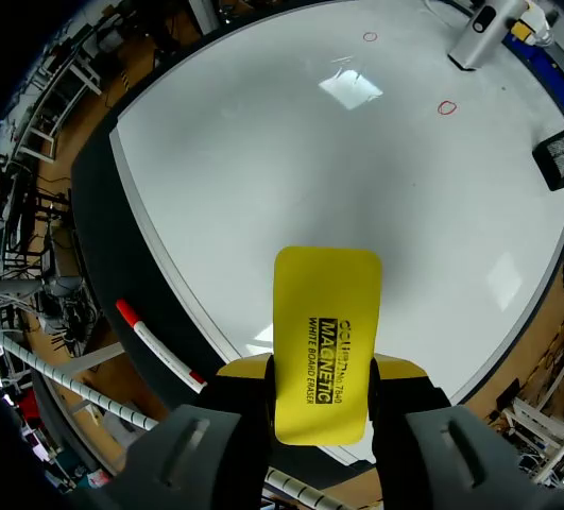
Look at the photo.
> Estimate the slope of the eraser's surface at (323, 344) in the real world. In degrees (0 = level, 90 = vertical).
3°.
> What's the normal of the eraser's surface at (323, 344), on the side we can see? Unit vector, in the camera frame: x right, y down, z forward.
[-0.14, -0.10, -0.98]
